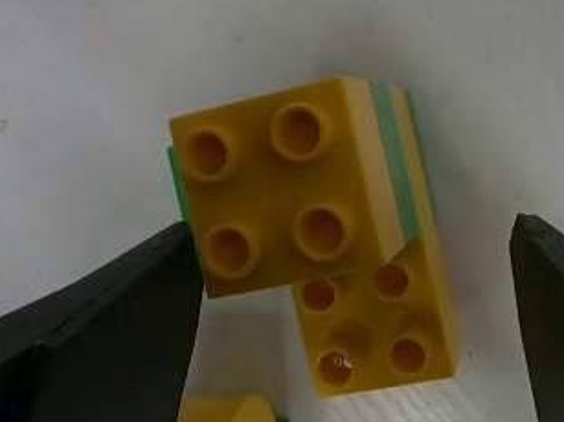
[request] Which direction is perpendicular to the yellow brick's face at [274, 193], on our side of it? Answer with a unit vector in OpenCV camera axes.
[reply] (-0.25, 0.12, -0.96)
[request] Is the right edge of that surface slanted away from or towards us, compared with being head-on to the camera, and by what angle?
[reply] towards us by 15°
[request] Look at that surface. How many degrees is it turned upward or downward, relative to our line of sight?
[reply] downward by 6°
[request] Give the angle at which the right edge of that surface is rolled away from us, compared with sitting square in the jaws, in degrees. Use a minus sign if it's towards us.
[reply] -7
